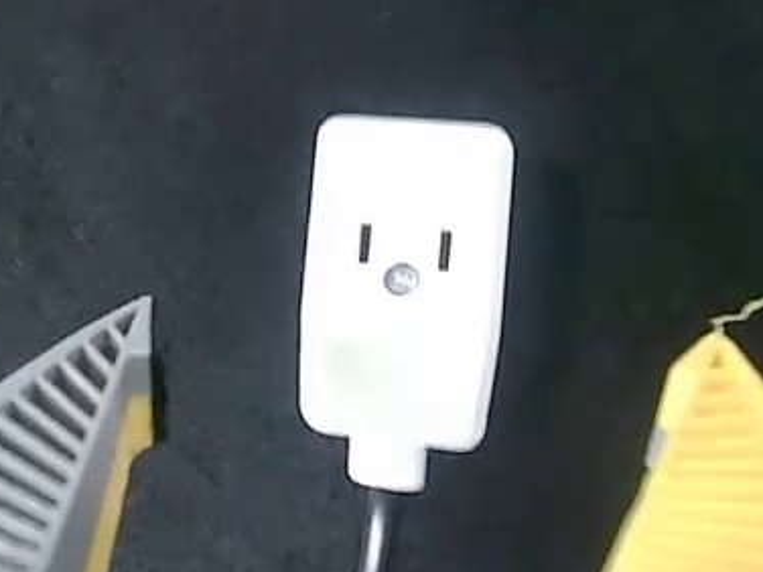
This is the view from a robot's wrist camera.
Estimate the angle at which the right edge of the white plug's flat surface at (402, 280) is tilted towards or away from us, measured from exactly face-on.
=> towards by 2°
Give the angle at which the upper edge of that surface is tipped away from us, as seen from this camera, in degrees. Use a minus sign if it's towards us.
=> 0
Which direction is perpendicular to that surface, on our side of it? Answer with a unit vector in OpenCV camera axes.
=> (-0.06, 0.00, -1.00)
